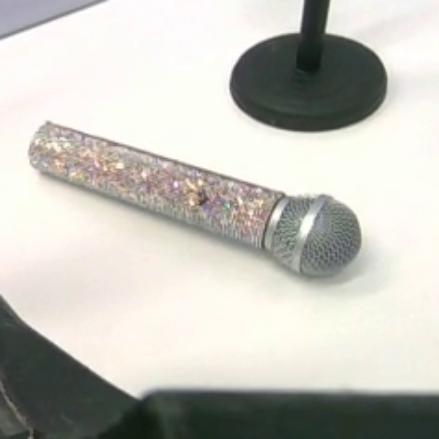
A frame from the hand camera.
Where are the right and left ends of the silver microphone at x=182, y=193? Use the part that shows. x=358, y=250 and x=30, y=144
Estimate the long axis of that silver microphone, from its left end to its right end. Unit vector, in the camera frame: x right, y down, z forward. (0.89, 0.32, -0.31)
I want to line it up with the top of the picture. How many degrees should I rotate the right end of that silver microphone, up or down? Turn it 18° up
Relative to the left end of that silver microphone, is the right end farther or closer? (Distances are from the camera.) Closer
